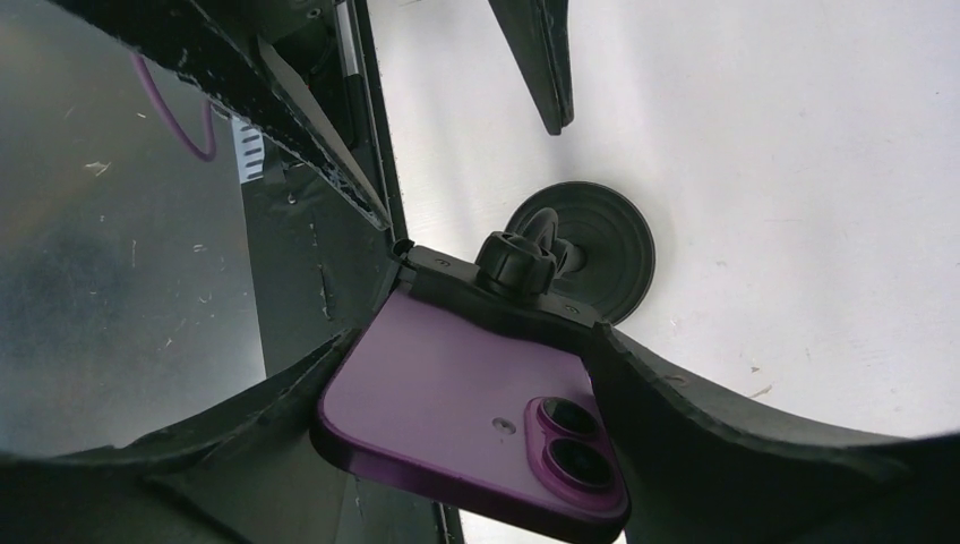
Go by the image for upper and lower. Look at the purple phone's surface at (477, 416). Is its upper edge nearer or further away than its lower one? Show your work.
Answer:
Normal (right, down, forward): (0.28, -0.92, -0.27)
Result: further away
